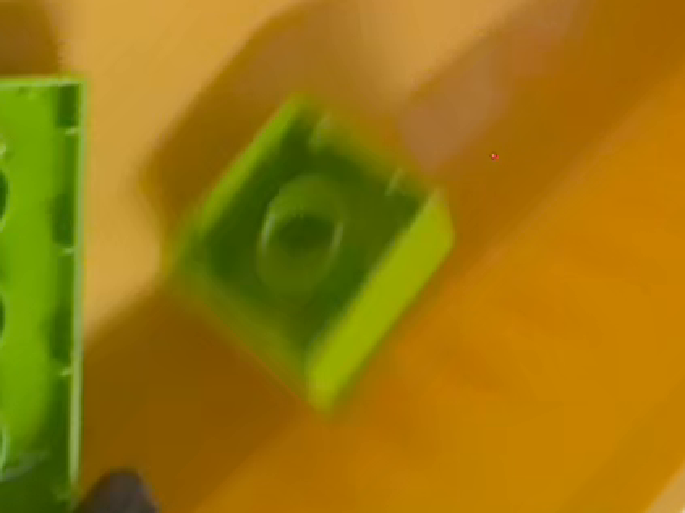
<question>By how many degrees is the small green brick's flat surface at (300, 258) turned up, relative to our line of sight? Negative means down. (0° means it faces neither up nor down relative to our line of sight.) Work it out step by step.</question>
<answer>Normal (right, down, forward): [-0.12, -0.20, -0.97]
Result: 12</answer>
